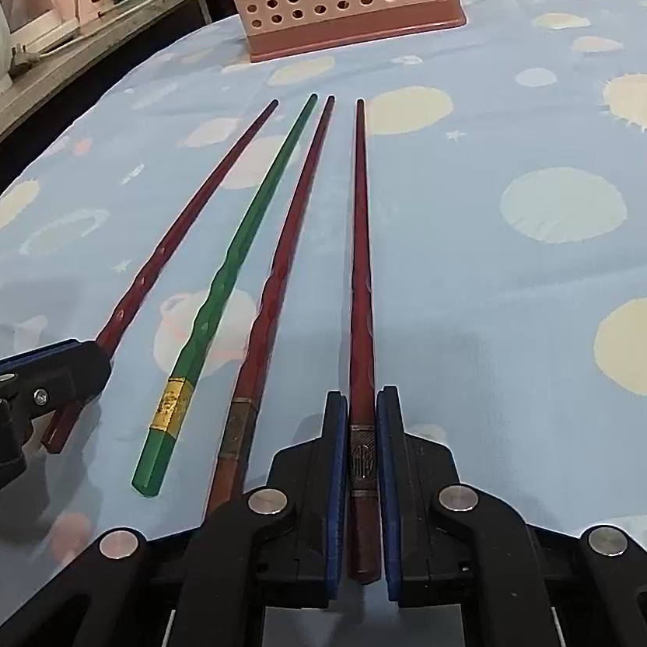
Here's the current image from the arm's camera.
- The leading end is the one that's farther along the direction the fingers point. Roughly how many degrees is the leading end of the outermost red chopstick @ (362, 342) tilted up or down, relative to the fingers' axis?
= Up by 30°
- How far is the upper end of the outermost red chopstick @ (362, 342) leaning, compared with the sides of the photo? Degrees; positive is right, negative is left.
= -1
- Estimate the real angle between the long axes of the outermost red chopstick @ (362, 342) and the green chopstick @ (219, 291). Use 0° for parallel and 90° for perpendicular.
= 10°
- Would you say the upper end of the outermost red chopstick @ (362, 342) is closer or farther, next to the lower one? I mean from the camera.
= Farther
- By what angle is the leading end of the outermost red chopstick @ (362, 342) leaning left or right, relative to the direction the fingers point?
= Left by 1°
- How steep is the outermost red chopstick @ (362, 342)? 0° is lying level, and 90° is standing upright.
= 2°
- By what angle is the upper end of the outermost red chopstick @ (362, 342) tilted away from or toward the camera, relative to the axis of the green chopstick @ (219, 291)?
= Away by 5°
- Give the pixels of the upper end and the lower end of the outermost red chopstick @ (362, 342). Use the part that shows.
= (360, 99) and (365, 583)
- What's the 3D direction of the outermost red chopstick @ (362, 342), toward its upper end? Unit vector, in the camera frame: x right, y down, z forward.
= (0.05, -0.75, 0.66)
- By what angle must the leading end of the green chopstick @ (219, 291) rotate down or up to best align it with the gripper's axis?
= Turn it down by 34°
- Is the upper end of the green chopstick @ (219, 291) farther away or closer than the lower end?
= Farther away
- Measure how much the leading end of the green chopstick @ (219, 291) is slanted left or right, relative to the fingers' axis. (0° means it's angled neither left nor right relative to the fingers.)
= Right by 10°
